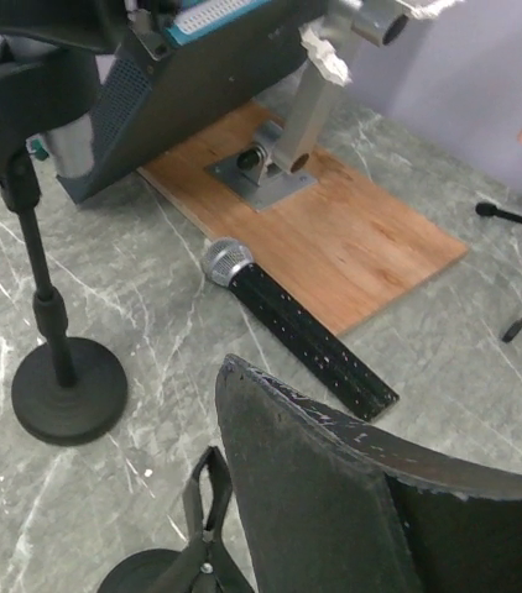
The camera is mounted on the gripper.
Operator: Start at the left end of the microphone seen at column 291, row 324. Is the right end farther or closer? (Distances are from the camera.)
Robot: closer
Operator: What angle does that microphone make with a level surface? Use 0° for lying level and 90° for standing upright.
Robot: 2 degrees
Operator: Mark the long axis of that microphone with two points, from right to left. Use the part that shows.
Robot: column 383, row 411 and column 209, row 246
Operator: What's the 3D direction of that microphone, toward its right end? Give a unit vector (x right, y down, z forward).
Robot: (0.67, 0.68, -0.30)
